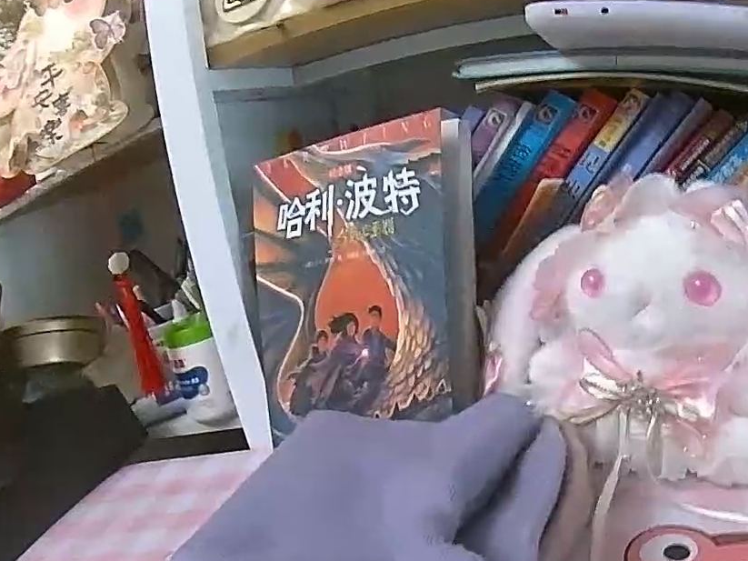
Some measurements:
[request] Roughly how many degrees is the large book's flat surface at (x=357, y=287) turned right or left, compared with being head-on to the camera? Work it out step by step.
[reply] Normal (right, down, forward): (-0.62, 0.00, -0.79)
Result: left by 40°
